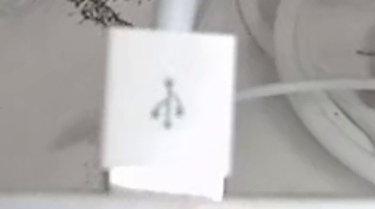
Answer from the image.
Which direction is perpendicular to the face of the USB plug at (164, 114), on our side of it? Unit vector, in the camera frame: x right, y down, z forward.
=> x=0.08, y=-0.15, z=-0.99
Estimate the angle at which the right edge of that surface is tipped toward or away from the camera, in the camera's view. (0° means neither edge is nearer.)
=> 4 deg away
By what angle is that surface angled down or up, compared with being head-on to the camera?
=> 8 deg up
